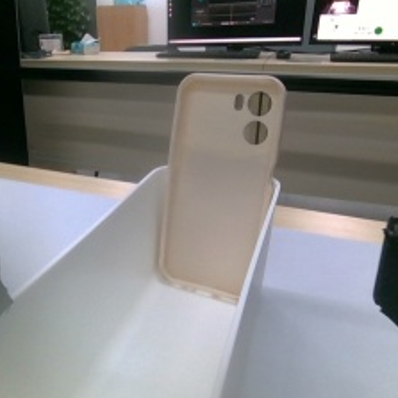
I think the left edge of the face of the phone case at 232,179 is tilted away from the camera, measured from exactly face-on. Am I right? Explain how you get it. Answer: Normal (right, down, forward): [-0.28, 0.12, -0.95]
Result: Yes
